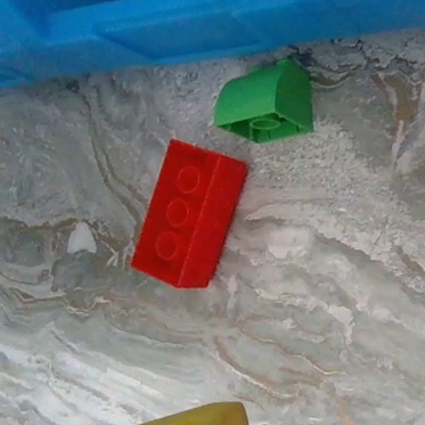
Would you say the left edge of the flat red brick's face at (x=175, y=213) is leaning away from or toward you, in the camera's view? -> Away
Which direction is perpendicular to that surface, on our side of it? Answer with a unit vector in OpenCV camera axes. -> x=-0.52, y=-0.08, z=-0.85
